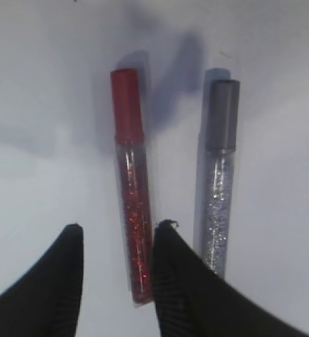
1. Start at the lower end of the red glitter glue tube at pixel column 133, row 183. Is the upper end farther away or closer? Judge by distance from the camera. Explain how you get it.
Ends: upper column 124, row 69; lower column 144, row 304
Axis, lower to upper (right, down, forward): (-0.06, -0.93, -0.37)
Result: Closer.
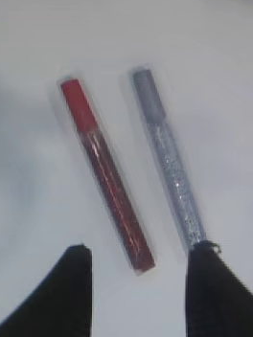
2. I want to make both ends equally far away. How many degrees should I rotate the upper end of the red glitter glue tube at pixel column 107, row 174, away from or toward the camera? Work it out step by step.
Ends: upper column 68, row 79; lower column 146, row 270
Axis, lower to upper (right, down, forward): (-0.38, -0.93, -0.03)
Result: Turn it 2 deg away from the camera.
